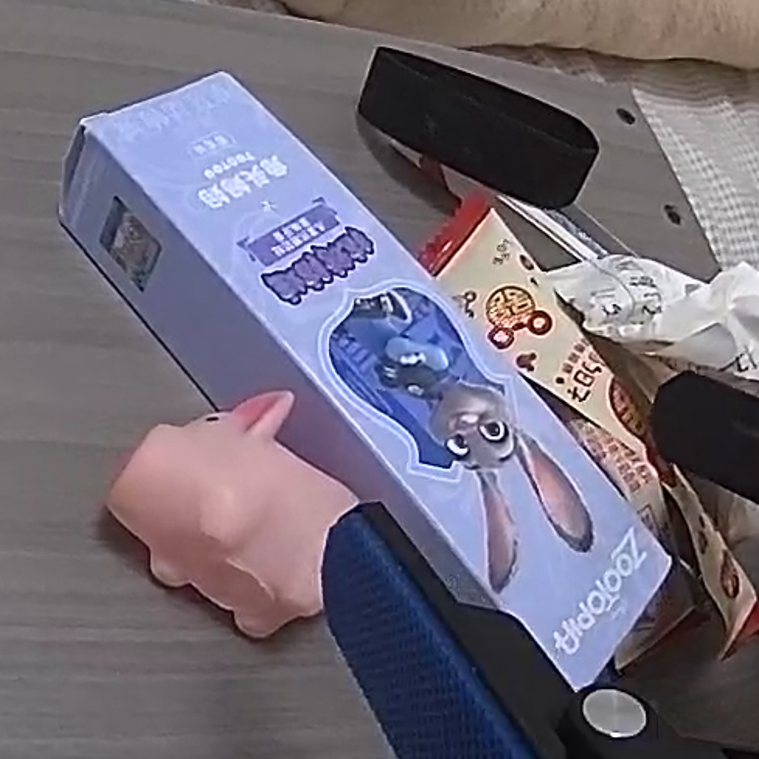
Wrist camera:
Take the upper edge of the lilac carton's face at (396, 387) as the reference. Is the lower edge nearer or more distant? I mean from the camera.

nearer

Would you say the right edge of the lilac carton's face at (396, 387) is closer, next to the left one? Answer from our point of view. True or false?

false

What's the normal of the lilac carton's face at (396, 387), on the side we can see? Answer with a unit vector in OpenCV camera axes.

(0.44, -0.50, -0.74)

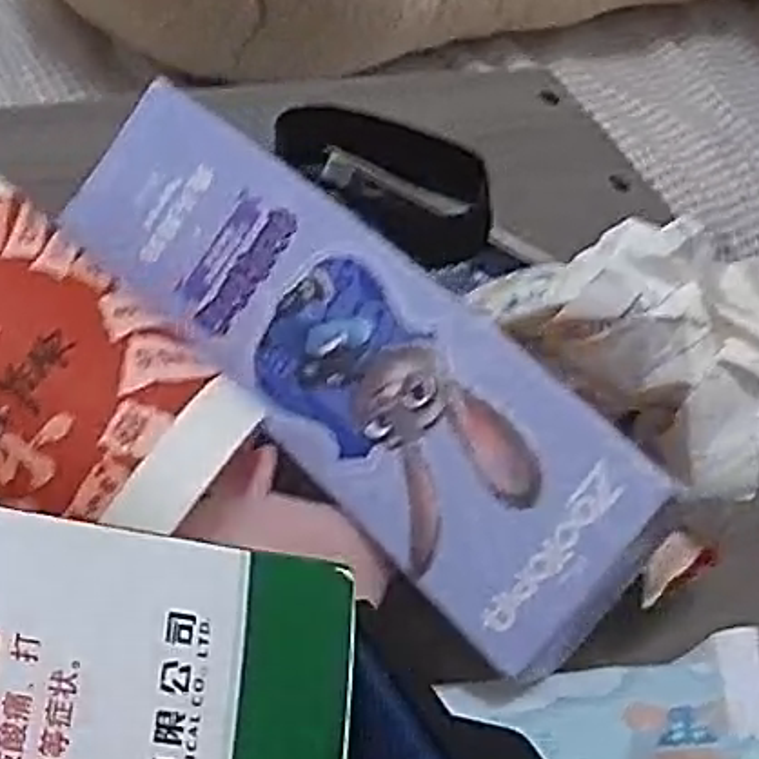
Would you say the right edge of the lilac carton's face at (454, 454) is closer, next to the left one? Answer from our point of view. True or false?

true

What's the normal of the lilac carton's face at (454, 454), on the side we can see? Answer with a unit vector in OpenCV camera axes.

(-0.39, -0.16, -0.91)

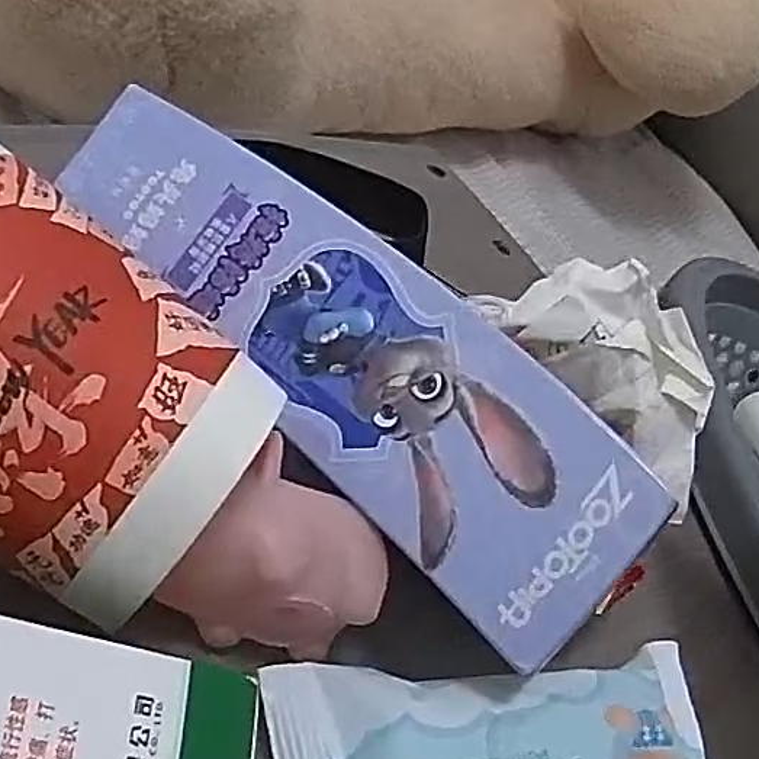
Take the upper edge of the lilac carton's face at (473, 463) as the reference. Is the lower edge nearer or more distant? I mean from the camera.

nearer

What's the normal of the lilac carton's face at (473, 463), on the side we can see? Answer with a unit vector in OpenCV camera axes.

(-0.14, -0.25, -0.96)

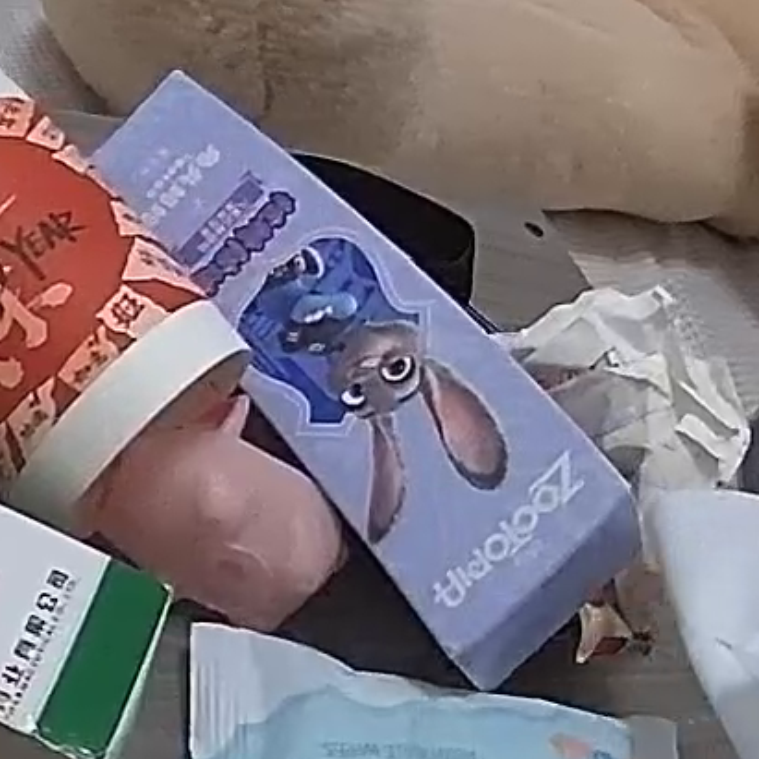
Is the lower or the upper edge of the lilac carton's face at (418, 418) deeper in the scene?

upper

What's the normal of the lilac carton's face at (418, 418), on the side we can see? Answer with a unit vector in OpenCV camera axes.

(-0.28, -0.40, -0.87)

